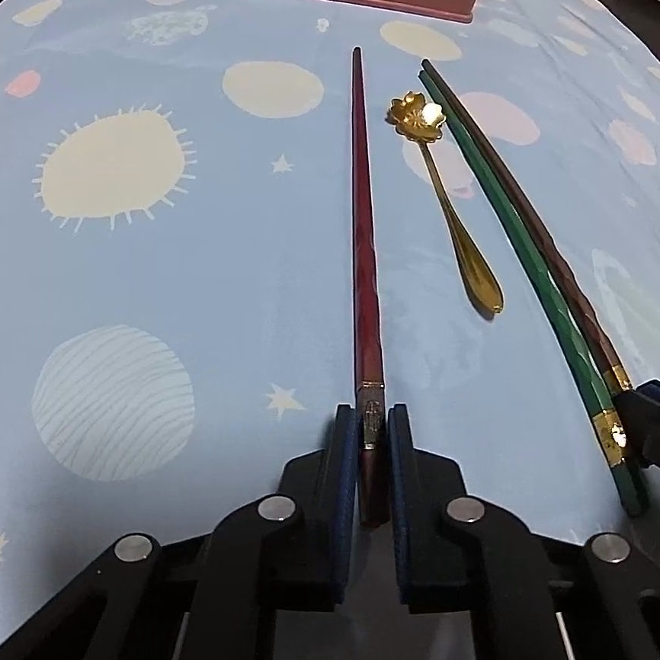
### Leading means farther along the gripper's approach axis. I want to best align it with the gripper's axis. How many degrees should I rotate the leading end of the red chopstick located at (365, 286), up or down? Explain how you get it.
Ends: upper (355, 47); lower (375, 526)
Axis, lower to upper (right, down, forward): [0.01, -0.86, 0.50]
Fingers: [0.07, -0.33, 0.94]
Result: turn it down by 40°

